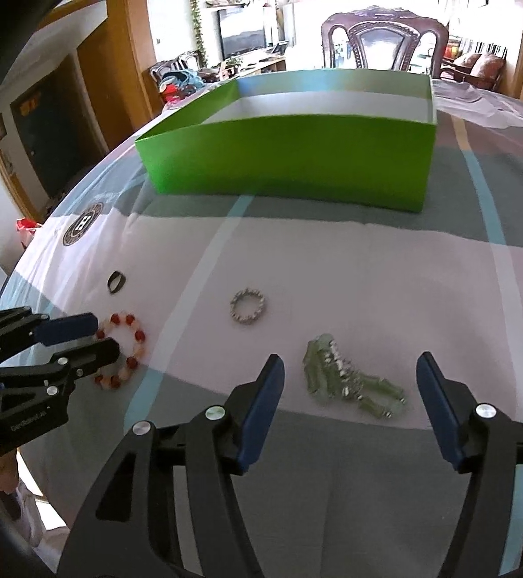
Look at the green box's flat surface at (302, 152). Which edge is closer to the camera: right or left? The right edge.
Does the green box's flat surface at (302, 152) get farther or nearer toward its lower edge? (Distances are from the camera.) Farther.
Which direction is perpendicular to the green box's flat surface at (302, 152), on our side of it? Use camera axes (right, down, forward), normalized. (-0.38, 0.81, -0.44)
